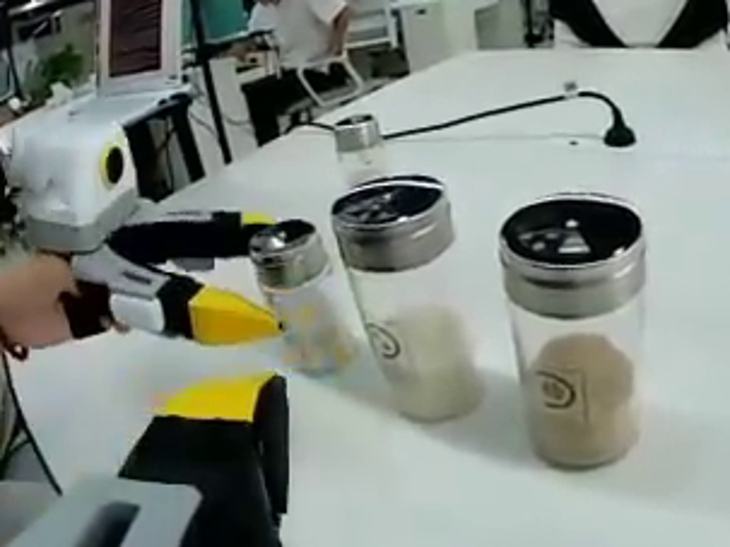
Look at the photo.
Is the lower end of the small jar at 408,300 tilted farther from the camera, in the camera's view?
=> Yes.
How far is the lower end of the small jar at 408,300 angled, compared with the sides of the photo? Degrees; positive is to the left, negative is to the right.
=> -15
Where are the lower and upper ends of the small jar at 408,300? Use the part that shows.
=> 443,420 and 379,178
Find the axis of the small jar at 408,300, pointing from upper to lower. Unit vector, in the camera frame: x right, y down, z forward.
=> (0.23, 0.85, 0.48)
